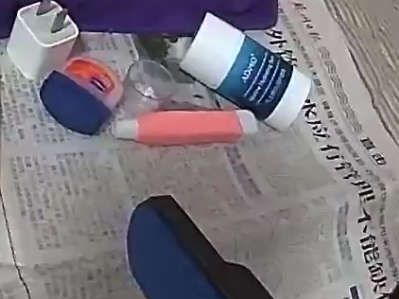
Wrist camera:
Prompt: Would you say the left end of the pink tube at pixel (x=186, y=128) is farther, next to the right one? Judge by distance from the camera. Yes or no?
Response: no

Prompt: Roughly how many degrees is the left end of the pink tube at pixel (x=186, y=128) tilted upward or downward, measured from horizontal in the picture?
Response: 1 degree down

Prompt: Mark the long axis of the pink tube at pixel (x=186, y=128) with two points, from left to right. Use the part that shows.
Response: (x=113, y=128) and (x=257, y=126)

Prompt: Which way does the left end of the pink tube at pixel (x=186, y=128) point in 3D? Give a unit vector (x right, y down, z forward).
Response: x=-0.85, y=0.01, z=-0.52

